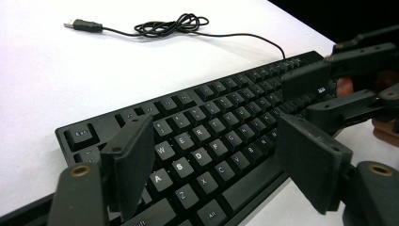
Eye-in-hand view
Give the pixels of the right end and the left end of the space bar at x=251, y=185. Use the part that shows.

x=279, y=162 and x=223, y=208

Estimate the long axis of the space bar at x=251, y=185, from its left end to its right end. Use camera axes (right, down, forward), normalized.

(0.76, -0.30, 0.57)

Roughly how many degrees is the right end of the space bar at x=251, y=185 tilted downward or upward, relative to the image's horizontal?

39° up.

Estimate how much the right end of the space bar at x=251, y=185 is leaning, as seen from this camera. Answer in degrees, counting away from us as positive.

38

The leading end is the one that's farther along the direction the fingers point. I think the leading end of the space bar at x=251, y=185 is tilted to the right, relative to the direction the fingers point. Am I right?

Yes.

